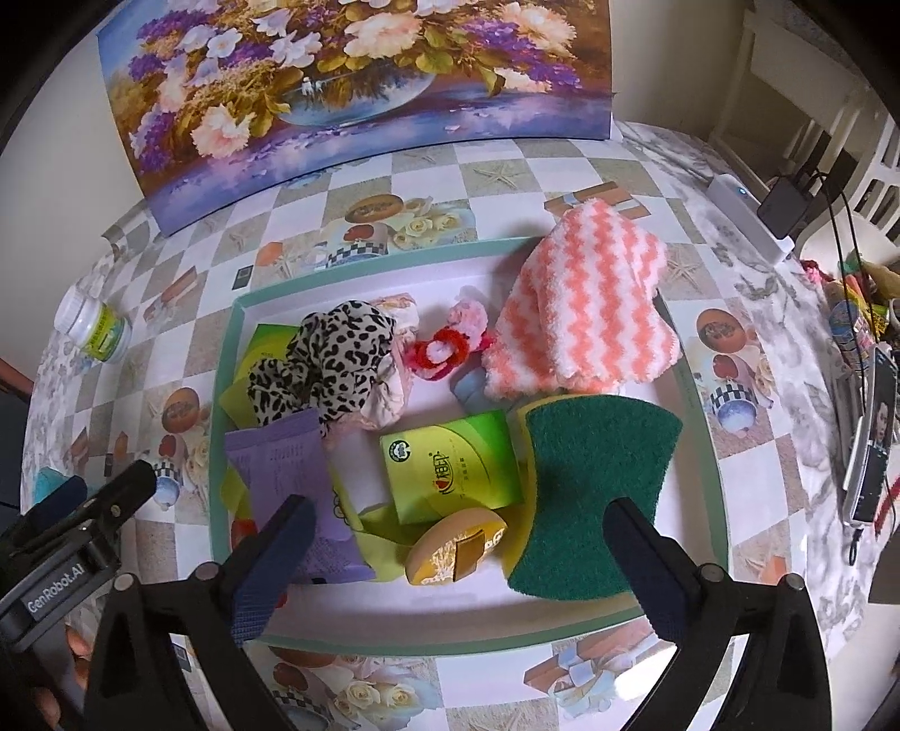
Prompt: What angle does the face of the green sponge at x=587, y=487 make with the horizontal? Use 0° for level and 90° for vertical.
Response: 20°

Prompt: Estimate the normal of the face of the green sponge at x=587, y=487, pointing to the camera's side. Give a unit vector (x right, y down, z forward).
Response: (-0.09, -0.07, -0.99)

